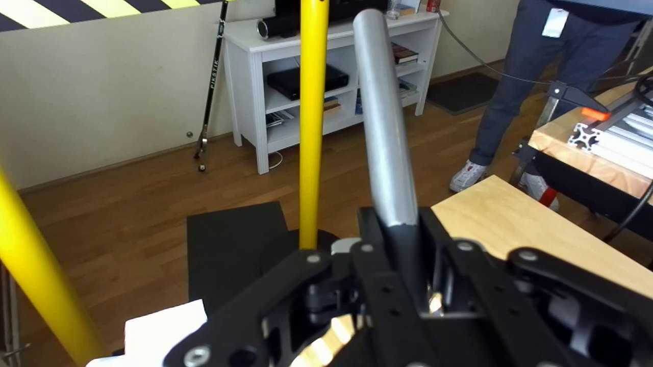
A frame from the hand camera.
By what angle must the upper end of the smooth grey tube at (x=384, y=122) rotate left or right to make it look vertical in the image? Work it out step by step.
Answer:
Ends: upper (x=369, y=9); lower (x=398, y=227)
Result: turn it 7 degrees right
